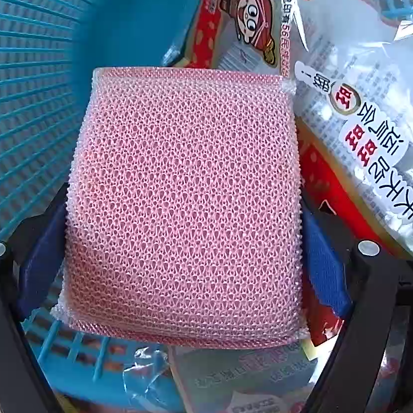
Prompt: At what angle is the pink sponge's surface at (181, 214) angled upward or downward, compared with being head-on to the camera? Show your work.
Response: Normal (right, down, forward): [0.01, -0.09, -1.00]
Result: Upward by 4°.

